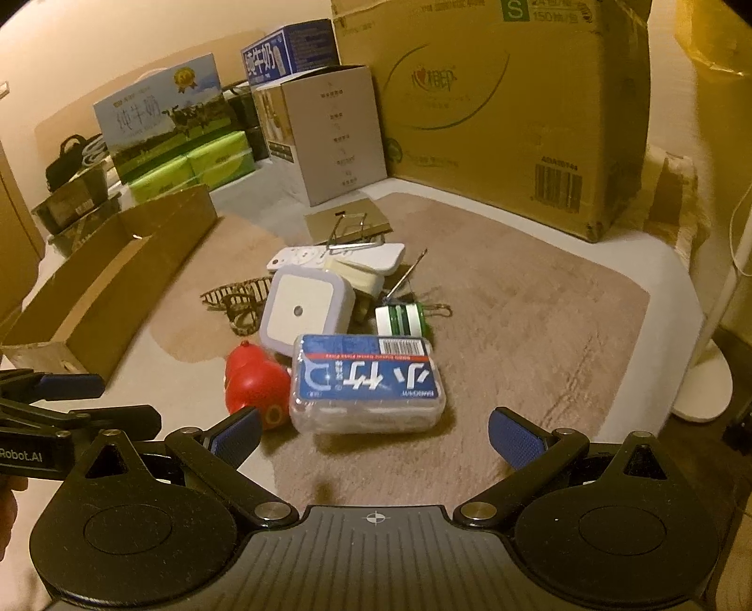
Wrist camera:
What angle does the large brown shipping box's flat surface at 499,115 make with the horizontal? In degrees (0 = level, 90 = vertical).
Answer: 90 deg
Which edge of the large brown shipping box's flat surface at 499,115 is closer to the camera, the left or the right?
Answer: the right edge
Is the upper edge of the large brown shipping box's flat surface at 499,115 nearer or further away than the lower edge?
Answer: nearer
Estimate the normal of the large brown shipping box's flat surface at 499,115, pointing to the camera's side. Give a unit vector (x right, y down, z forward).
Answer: [-0.75, 0.51, -0.41]
